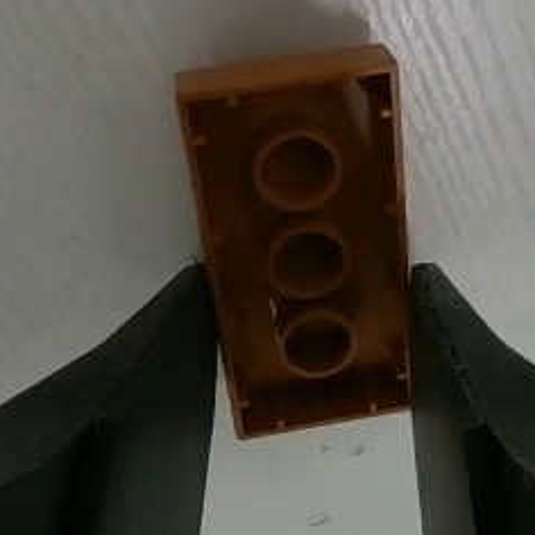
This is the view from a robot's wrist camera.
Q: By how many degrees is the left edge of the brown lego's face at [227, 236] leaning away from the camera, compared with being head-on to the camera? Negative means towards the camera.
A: -2
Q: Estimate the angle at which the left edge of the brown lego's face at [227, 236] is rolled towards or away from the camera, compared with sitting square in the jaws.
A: 9 degrees towards the camera
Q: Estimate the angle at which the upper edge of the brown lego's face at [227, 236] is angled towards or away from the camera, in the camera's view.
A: 27 degrees towards the camera
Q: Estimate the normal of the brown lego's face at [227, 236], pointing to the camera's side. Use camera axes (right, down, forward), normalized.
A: [0.07, 0.49, -0.87]
